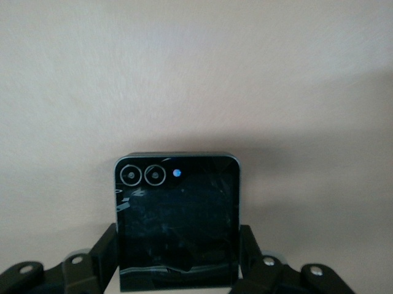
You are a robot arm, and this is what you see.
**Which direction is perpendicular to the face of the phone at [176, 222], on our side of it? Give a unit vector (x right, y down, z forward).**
(0.06, 0.06, -1.00)

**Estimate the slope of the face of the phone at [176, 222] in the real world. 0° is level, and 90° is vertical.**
3 deg

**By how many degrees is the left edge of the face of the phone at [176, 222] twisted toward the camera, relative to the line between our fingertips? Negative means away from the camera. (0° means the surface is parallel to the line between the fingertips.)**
3

